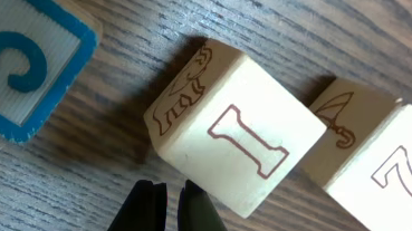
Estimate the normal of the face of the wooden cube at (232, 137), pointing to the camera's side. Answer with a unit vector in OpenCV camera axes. x=0.22, y=0.29, z=-0.93
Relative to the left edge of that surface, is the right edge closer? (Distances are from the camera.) no
